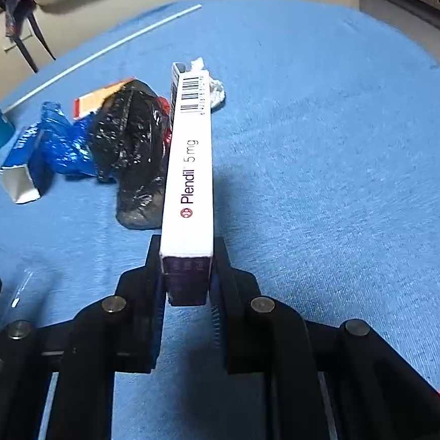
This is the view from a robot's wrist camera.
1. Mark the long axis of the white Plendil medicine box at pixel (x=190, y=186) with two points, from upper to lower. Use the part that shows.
(x=194, y=65) and (x=184, y=307)
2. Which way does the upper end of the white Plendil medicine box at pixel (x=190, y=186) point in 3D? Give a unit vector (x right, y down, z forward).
x=-0.03, y=-0.84, z=0.54
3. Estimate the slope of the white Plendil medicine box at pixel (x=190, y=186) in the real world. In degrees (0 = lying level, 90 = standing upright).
2 degrees.
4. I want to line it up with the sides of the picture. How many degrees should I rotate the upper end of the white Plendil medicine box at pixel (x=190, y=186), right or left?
Turn it left by 2 degrees.
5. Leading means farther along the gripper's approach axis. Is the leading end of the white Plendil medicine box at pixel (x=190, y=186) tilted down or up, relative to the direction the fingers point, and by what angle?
Up by 31 degrees.
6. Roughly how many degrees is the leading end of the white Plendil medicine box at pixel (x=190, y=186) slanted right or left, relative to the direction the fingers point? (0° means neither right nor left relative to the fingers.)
Right by 3 degrees.
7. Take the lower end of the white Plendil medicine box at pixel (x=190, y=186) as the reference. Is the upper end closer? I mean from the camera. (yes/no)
No.
